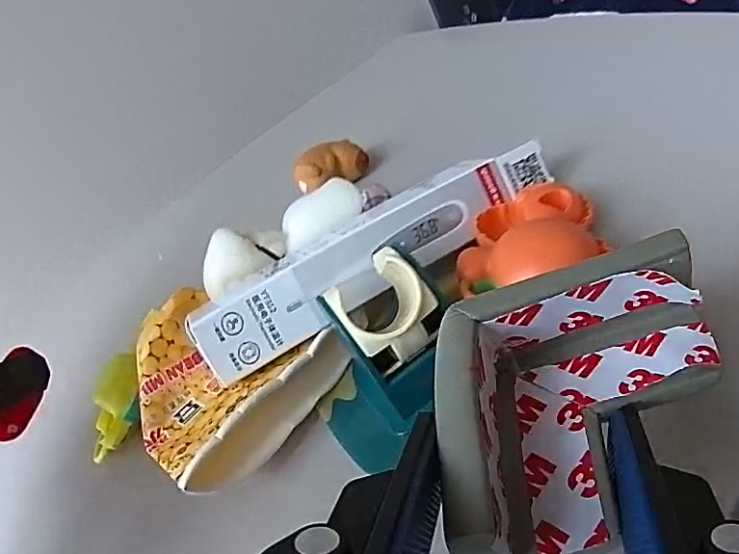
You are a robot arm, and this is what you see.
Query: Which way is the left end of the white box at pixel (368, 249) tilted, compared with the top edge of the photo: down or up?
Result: down
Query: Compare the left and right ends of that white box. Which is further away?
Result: the right end
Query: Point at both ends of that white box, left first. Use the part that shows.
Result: (201, 354) and (542, 150)
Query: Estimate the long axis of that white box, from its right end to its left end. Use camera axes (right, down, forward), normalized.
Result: (-0.83, 0.51, -0.24)
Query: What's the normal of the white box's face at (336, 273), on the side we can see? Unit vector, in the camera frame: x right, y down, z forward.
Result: (0.30, 0.05, -0.95)
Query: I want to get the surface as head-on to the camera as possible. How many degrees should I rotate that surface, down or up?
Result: turn it up by 3 degrees
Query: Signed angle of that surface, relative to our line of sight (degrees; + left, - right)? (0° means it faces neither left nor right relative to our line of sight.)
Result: -15
